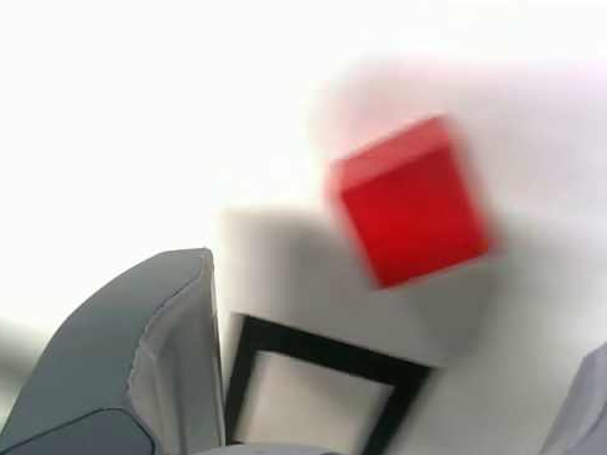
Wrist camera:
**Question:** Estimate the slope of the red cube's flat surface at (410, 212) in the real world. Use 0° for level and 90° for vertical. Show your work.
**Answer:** Normal (right, down, forward): [-0.10, 0.36, -0.93]
Up: [-0.09, 0.38, -0.92]
Result: 1 degree

